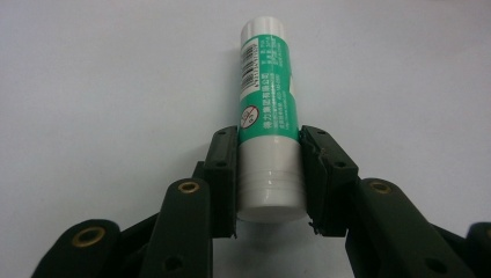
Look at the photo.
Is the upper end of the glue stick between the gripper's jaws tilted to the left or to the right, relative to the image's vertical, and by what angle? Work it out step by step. Ends: upper (266,17); lower (271,221)
Result: Left by 1 degree
